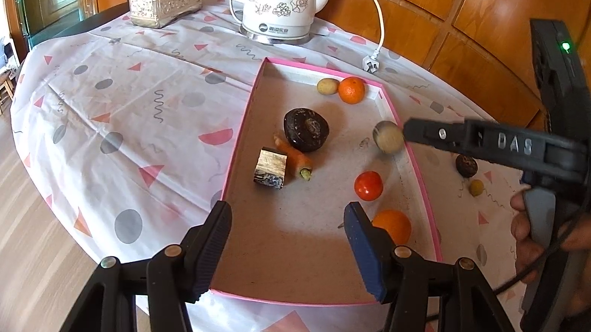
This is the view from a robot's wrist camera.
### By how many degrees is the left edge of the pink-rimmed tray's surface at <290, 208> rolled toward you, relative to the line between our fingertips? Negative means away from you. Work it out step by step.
Normal (right, down, forward): (0.22, -0.59, -0.78)
Line between the fingertips: (1.00, 0.00, 0.05)
Result: 10

